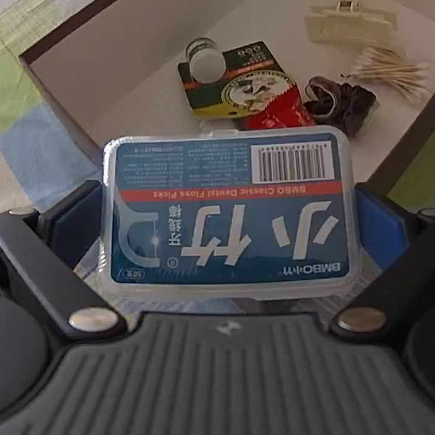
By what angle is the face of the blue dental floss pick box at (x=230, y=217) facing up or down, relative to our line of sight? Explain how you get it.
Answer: Normal (right, down, forward): [-0.10, -0.18, -0.98]
Result: up by 10 deg
